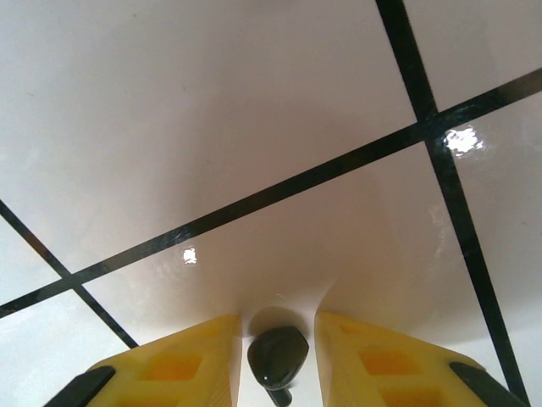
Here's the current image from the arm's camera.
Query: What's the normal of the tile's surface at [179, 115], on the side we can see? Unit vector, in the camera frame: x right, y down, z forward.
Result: (-0.12, 0.47, -0.88)
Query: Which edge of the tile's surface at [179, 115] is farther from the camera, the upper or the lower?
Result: The lower edge
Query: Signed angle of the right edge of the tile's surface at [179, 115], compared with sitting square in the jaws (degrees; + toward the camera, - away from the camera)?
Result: 7
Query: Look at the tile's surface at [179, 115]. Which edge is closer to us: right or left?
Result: The right edge
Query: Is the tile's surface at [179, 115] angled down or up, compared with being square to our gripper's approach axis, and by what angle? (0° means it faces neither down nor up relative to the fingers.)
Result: 2 degrees down
